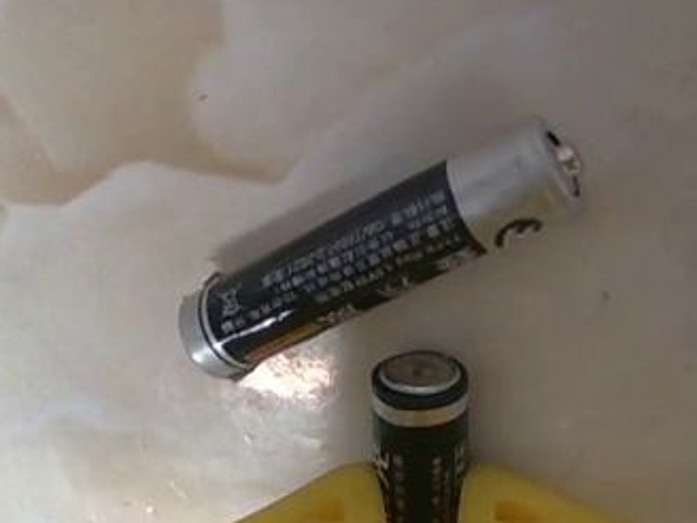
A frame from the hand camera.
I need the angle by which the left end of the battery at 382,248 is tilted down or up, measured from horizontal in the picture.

down by 28 degrees

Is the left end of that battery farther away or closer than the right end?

farther away

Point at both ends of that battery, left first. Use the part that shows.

186,351 and 573,148

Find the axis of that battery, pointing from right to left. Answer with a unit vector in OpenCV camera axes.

[-0.81, 0.43, 0.40]

